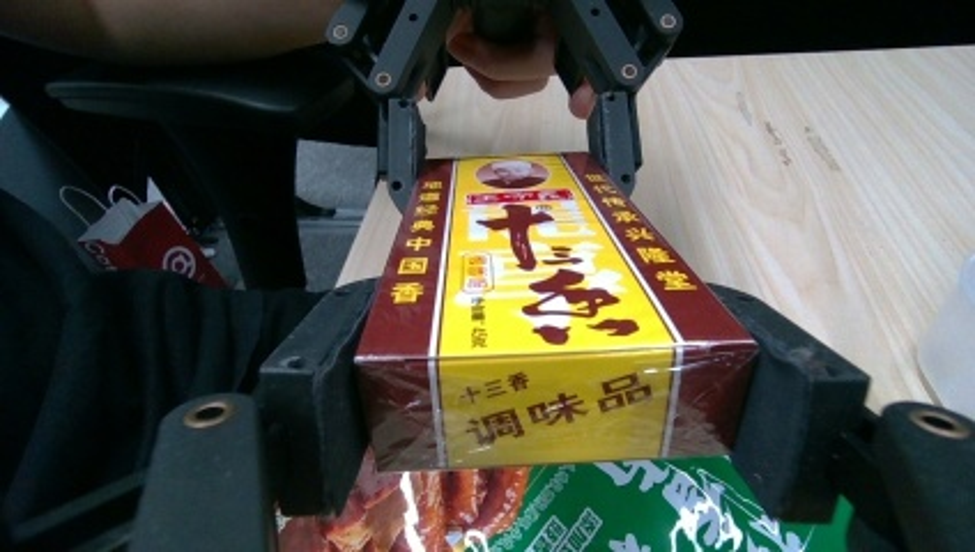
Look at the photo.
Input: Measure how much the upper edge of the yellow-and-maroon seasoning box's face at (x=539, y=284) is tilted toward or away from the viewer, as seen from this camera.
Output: Away by 57°.
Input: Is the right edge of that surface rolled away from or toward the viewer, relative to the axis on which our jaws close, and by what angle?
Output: Toward by 2°.
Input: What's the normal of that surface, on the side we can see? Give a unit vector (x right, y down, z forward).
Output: (-0.02, -0.85, -0.53)
